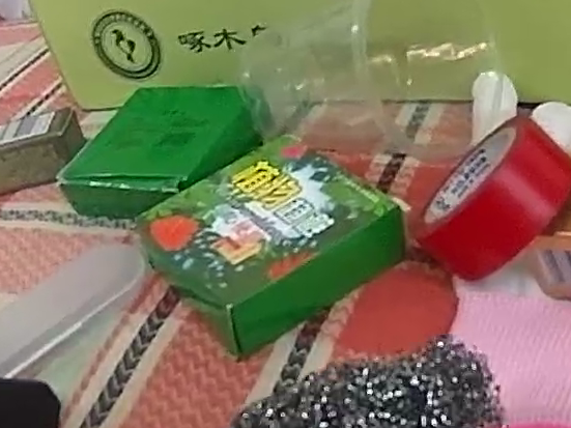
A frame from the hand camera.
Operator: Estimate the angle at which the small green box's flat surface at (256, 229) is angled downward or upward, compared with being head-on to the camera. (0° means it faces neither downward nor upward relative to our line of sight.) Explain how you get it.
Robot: Normal (right, down, forward): [-0.20, -0.78, -0.59]
Result: Up by 52 degrees.
